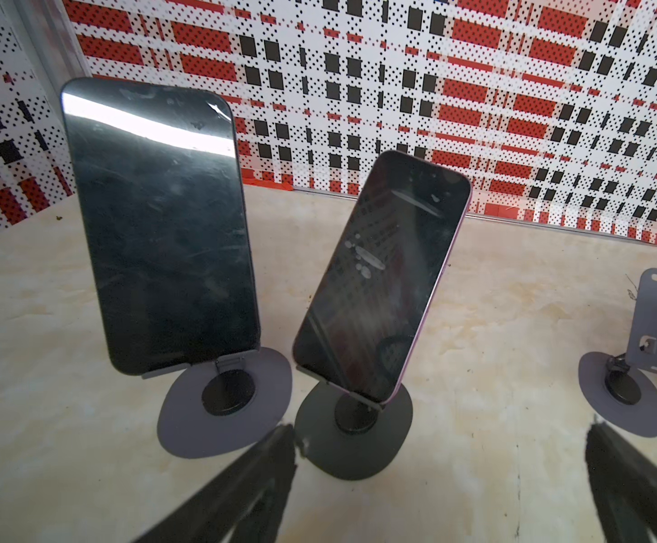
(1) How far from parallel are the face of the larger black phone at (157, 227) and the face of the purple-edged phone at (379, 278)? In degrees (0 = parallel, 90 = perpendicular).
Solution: 34 degrees
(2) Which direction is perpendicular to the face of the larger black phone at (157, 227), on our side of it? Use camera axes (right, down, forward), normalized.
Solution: [0.09, 0.11, -0.99]
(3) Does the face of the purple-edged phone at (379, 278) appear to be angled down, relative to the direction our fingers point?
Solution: no
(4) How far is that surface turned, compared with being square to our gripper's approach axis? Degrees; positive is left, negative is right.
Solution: 6
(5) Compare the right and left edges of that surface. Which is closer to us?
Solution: the right edge
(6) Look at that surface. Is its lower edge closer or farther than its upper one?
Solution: closer
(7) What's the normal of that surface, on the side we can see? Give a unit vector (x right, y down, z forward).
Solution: [-0.41, -0.19, -0.89]
